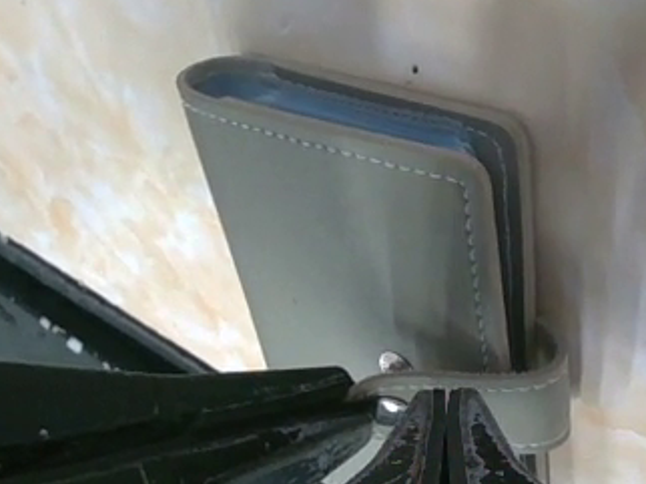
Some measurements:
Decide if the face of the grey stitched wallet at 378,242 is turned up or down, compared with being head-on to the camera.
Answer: down
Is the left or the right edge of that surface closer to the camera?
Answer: right
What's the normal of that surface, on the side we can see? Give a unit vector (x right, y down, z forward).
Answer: x=-0.61, y=0.55, z=-0.57
